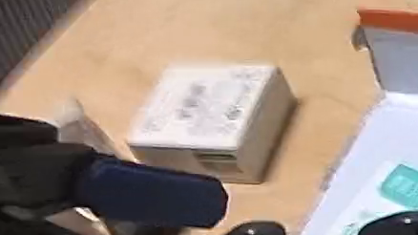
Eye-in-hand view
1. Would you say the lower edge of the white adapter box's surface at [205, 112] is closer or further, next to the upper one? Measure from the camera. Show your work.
Normal (right, down, forward): x=-0.43, y=-0.70, z=-0.57
Result: closer
